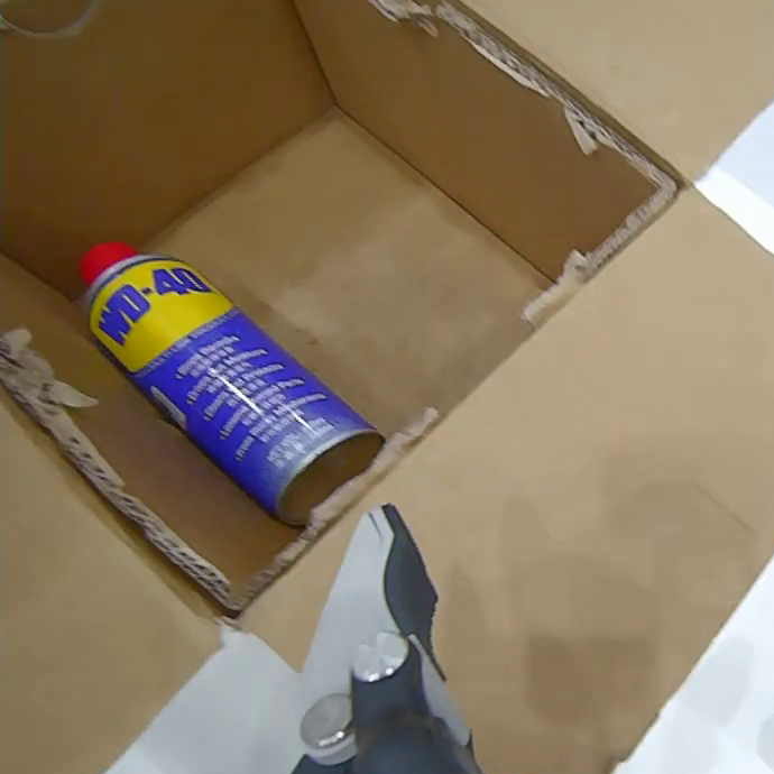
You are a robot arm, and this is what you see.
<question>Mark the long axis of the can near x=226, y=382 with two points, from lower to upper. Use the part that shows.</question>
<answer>x=341, y=493 and x=96, y=246</answer>
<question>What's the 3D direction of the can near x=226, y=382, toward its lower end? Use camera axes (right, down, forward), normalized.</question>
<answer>x=0.62, y=0.64, z=-0.46</answer>
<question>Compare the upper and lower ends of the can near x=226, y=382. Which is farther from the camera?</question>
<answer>The upper end</answer>
